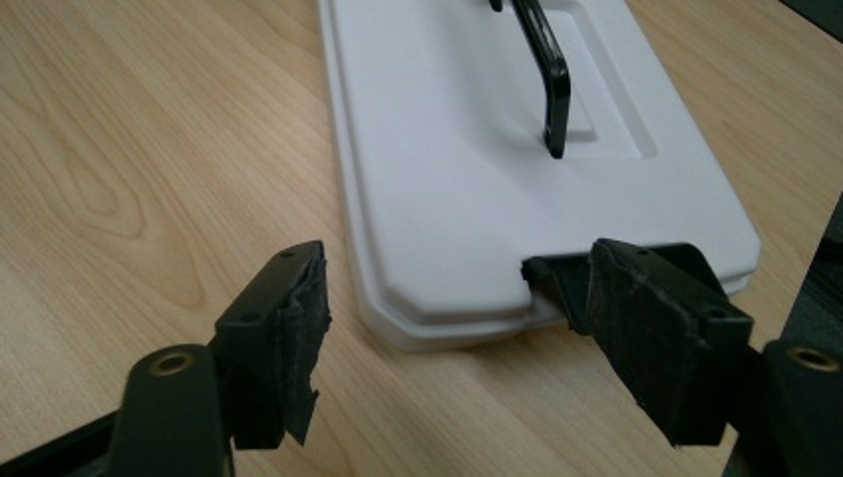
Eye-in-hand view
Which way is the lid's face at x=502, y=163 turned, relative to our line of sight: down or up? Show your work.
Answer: Normal (right, down, forward): (0.21, -0.45, -0.87)
Result: Up.
